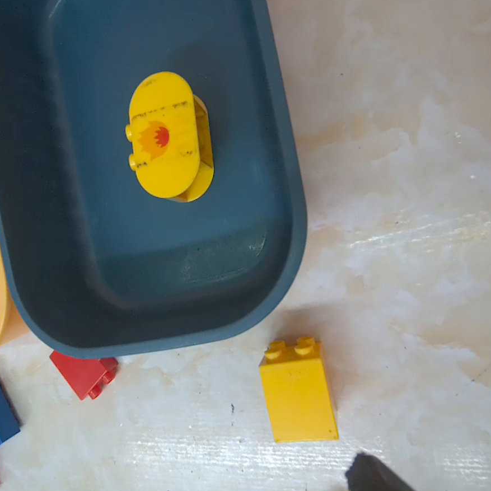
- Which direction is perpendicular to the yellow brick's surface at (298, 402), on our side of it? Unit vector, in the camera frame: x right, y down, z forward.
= (-0.21, 0.03, -0.98)
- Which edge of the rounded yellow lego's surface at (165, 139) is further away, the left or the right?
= left
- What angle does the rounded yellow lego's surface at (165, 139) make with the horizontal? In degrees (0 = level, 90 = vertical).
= 1°
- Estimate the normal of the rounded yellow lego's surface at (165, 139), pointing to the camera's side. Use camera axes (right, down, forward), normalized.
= (-0.17, 0.02, -0.98)
